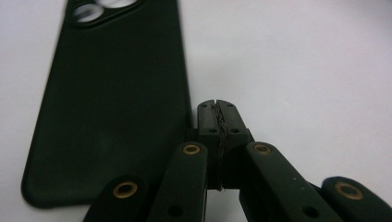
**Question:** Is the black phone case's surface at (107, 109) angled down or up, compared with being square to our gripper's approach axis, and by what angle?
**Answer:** 43 degrees up

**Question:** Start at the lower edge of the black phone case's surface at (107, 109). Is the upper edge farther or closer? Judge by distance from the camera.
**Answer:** farther

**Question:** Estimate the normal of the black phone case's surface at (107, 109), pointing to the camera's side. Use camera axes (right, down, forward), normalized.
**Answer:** [0.07, -0.41, -0.91]

